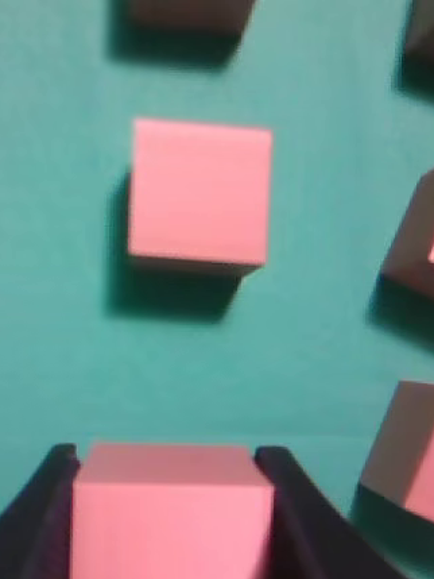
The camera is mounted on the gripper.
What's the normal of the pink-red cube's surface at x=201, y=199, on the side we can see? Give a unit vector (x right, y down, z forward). [0.12, 0.00, -0.99]
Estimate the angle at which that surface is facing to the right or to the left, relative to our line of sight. Right by 6 degrees
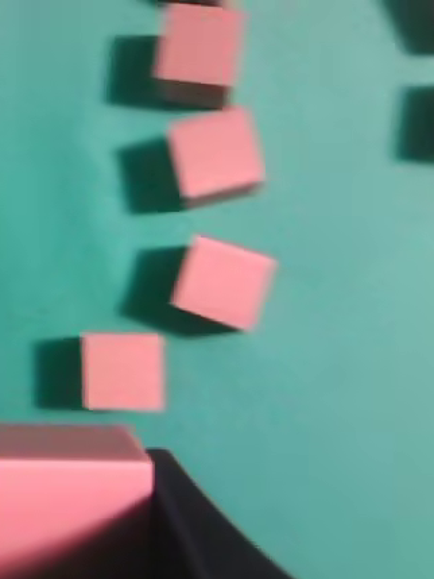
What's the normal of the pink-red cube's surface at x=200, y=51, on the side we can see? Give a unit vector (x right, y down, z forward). [0.04, -0.08, -1.00]
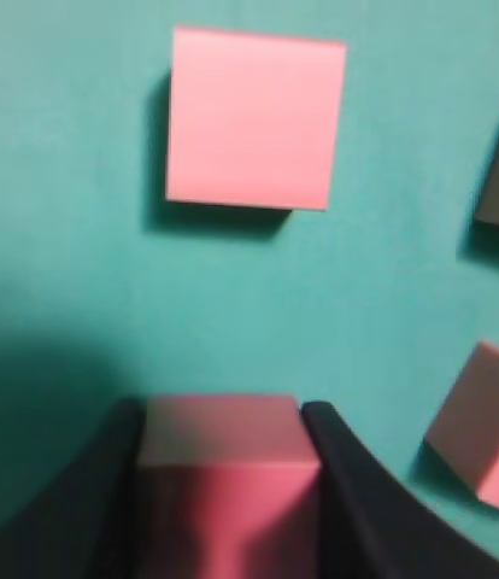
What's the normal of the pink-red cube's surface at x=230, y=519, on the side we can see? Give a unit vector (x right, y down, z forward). [0.05, 0.20, -0.98]
